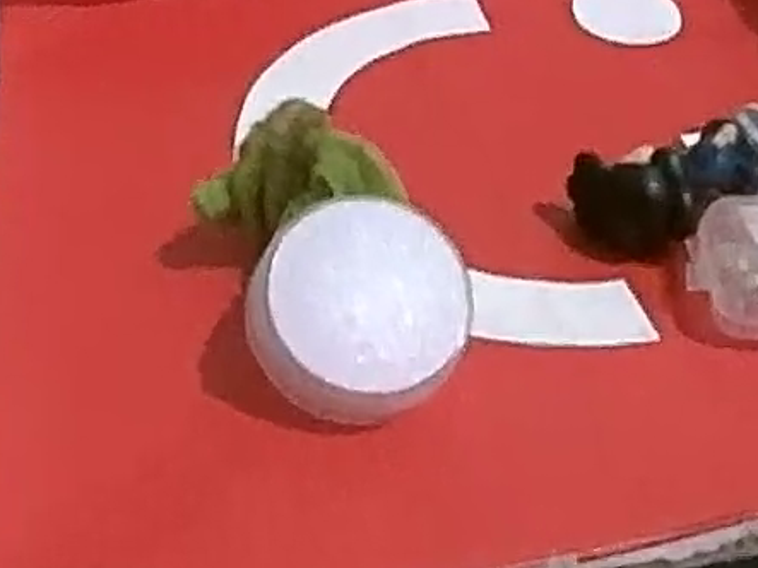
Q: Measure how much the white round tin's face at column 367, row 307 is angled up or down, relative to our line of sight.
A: up by 17°
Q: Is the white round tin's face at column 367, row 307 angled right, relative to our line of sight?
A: yes
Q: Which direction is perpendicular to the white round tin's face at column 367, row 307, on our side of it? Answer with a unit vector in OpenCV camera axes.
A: [0.19, -0.30, -0.93]
